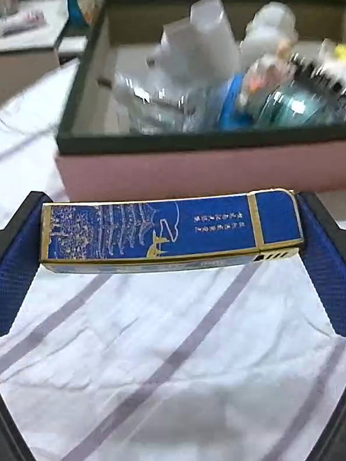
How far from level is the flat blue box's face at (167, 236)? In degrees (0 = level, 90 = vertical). 17°
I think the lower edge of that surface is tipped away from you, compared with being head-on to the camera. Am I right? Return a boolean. false
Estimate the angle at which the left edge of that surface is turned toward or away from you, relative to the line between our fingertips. 1° away
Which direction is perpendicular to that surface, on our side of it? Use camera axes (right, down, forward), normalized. x=0.00, y=-0.28, z=-0.96
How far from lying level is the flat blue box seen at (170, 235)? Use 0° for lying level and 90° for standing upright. 1°
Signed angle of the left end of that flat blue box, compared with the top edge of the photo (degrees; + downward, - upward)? 4
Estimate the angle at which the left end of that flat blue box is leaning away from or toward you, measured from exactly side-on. 1° toward
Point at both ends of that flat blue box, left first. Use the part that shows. (35, 239) and (304, 219)
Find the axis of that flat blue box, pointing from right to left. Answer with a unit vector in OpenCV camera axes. x=-1.00, y=0.08, z=-0.02
